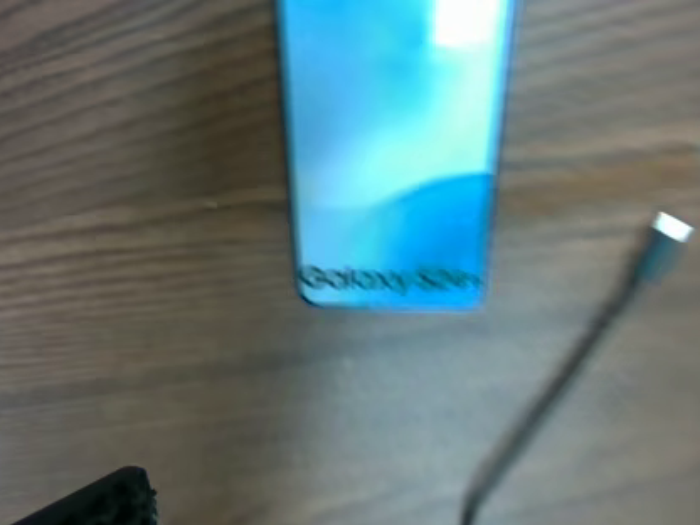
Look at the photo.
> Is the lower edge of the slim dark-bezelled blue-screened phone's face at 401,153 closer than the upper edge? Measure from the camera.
no
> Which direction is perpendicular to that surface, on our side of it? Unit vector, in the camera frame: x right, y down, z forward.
[-0.05, 0.41, -0.91]
